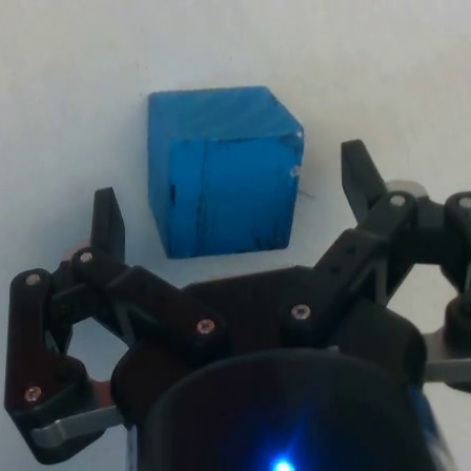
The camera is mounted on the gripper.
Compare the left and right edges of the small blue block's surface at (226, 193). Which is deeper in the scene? the right edge
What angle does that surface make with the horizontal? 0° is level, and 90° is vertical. 1 deg
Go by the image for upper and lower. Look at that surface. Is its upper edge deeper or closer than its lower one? closer
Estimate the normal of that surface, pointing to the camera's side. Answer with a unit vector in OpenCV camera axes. [0.23, 0.52, -0.82]
